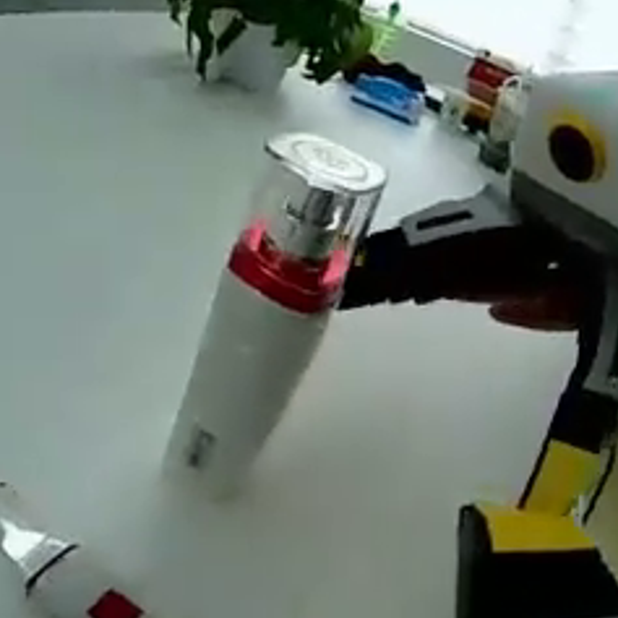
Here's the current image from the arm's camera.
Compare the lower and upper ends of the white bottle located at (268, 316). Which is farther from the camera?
lower
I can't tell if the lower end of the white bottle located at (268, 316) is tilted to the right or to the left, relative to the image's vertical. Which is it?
left
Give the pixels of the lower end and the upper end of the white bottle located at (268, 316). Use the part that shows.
(196, 488) and (333, 141)
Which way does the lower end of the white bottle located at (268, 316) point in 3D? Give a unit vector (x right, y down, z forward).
[-0.35, 0.80, 0.48]
